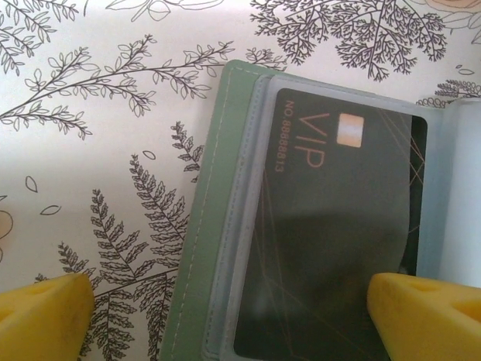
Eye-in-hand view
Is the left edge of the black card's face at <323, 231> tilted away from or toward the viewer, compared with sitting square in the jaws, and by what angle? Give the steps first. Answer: Normal (right, down, forward): (0.06, -0.17, -0.98)
Line between the fingertips: (1.00, -0.02, 0.00)
Result: toward by 3 degrees
